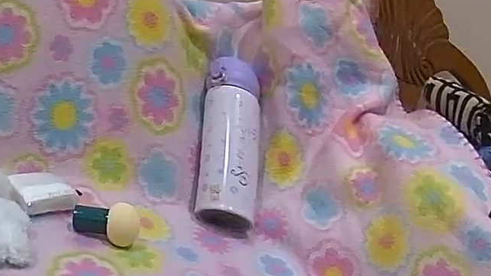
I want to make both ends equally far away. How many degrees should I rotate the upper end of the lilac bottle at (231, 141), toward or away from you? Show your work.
Ends: upper (231, 57); lower (225, 227)
Axis, lower to upper (right, down, forward): (0.08, -0.88, 0.47)
Result: Turn it 28 deg toward me

